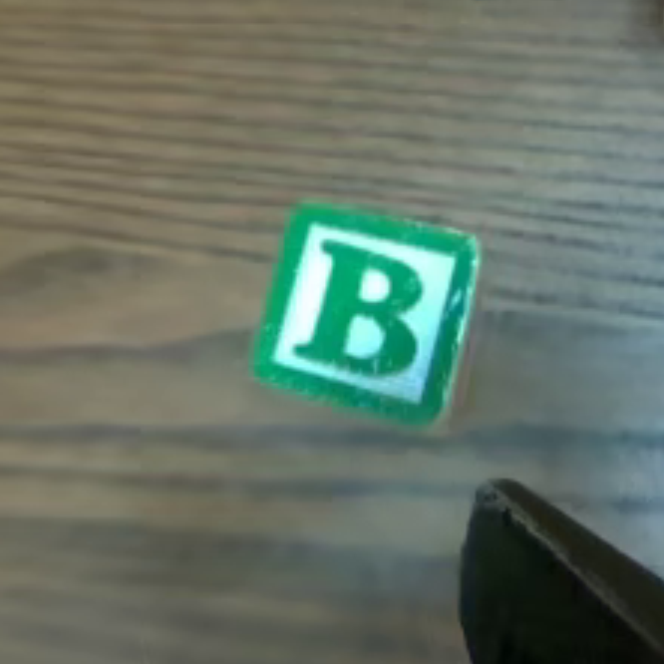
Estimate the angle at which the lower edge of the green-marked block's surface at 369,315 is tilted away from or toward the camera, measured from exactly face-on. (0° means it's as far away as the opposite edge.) 10 deg toward the camera
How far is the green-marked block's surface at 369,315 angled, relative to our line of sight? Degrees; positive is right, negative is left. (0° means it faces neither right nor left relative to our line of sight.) -8
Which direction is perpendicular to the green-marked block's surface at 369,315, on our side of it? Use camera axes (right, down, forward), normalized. [-0.17, -0.15, -0.97]
